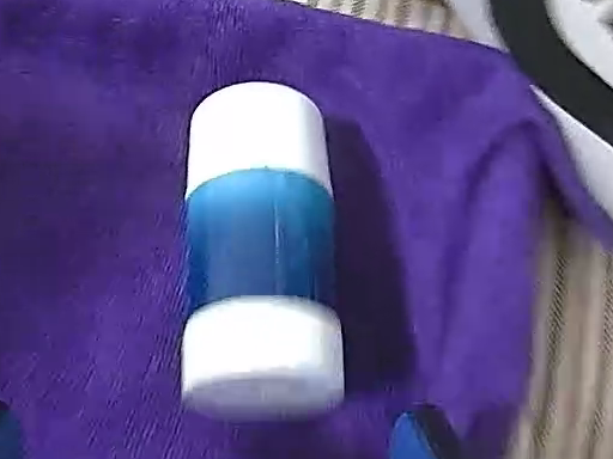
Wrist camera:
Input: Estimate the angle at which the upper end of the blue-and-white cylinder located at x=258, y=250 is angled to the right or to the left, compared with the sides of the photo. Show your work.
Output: Ends: upper x=255, y=81; lower x=259, y=419
Result: 1 degree left.
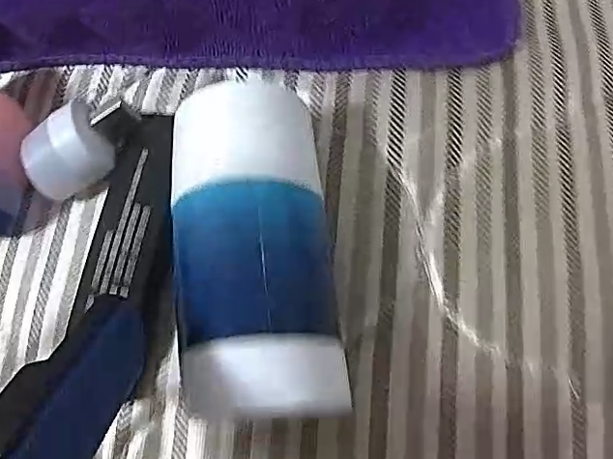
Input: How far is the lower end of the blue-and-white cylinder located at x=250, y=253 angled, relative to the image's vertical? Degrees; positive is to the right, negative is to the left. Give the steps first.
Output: Ends: lower x=265, y=424; upper x=243, y=80
Result: 4
